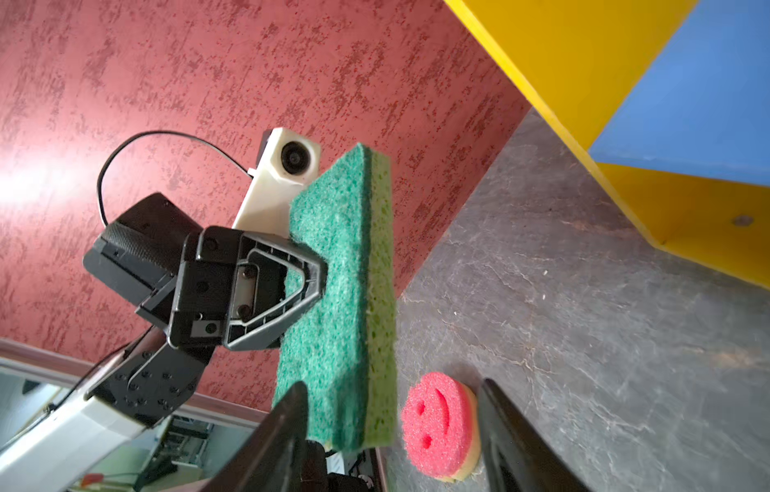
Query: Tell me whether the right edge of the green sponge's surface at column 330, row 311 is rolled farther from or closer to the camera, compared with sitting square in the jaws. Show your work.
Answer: Normal (right, down, forward): [-0.75, -0.20, -0.63]
Line between the fingertips: [1.00, 0.00, 0.00]
Result: closer
